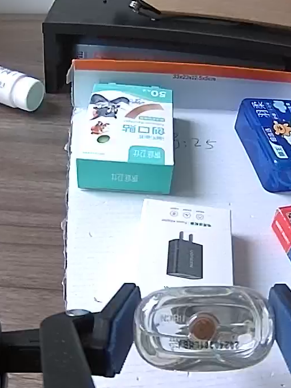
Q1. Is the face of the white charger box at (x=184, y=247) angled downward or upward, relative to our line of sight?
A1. up

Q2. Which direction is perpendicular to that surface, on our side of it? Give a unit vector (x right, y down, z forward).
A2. x=0.06, y=-0.69, z=-0.72

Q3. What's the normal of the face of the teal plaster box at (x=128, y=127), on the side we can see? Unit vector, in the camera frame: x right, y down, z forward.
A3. x=0.07, y=-0.68, z=-0.73

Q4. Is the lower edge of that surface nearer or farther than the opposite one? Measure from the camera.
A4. nearer

